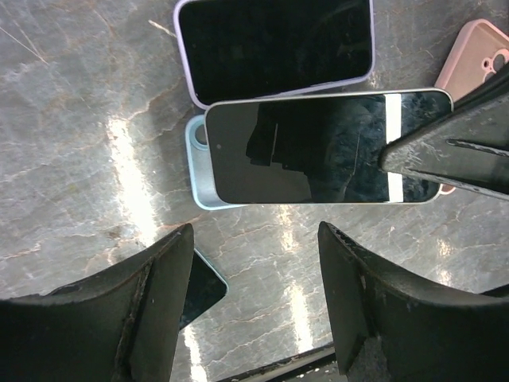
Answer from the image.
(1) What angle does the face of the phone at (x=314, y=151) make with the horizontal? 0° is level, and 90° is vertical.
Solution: 25 deg
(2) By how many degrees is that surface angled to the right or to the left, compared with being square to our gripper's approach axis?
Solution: left by 10 deg
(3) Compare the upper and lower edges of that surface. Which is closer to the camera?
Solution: upper
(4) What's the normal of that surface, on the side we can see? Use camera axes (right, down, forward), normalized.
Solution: (-0.17, 0.40, -0.90)
